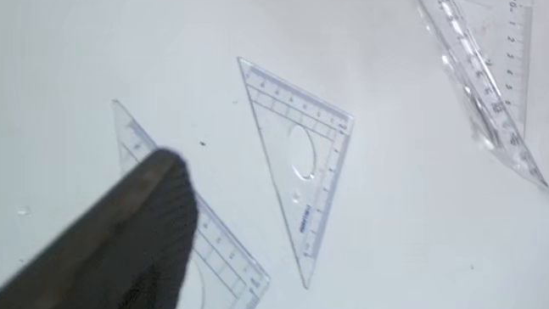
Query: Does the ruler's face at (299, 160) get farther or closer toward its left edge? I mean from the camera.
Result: closer
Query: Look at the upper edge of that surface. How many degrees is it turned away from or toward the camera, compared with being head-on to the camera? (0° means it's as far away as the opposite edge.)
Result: away by 2 degrees
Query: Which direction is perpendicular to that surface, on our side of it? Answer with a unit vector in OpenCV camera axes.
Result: (0.47, -0.04, -0.88)
